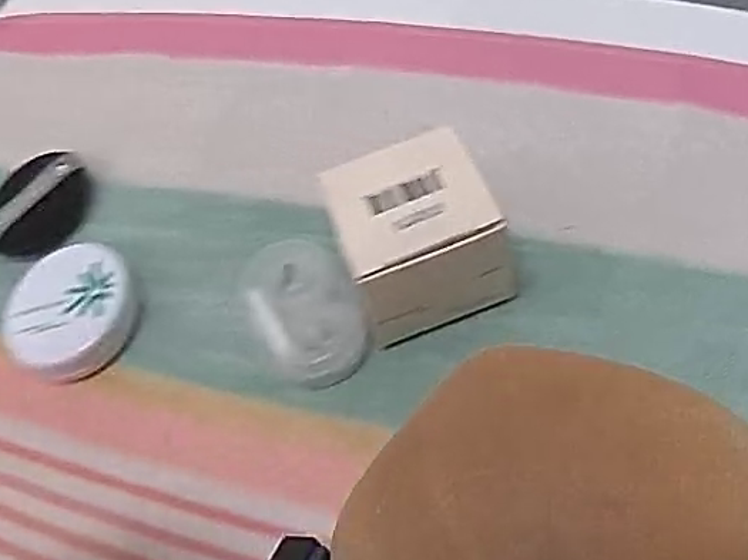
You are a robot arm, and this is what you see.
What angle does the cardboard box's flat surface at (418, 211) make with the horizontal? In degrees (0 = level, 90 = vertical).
2°.
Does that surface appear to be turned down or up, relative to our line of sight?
Up.
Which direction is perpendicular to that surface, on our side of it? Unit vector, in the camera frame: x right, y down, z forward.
x=-0.23, y=-0.54, z=-0.81
